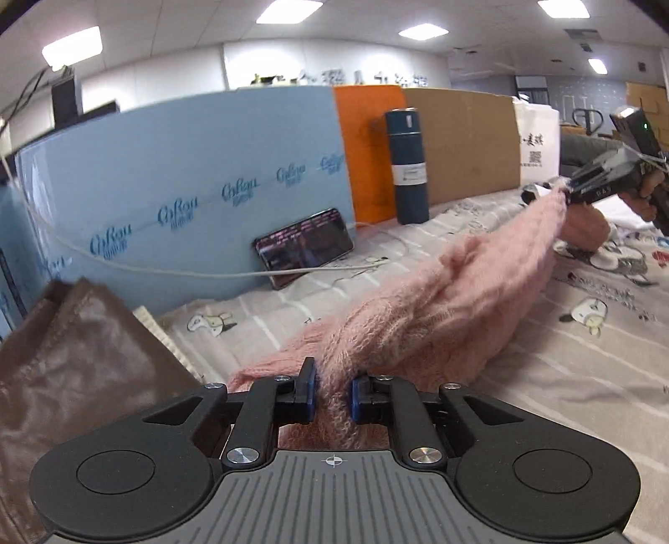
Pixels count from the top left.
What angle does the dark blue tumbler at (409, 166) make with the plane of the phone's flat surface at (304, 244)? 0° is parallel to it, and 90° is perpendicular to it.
23°.
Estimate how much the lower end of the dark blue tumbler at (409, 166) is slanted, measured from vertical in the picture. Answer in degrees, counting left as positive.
-7
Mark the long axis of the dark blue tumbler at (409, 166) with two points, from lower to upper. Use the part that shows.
(415, 223) and (401, 109)
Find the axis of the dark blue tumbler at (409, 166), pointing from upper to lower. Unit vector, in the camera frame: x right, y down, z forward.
(0.17, 0.90, 0.41)
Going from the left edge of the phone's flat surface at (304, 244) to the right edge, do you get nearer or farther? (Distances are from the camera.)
Farther.
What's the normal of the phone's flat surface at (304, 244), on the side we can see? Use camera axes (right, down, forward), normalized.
(0.60, -0.19, -0.78)
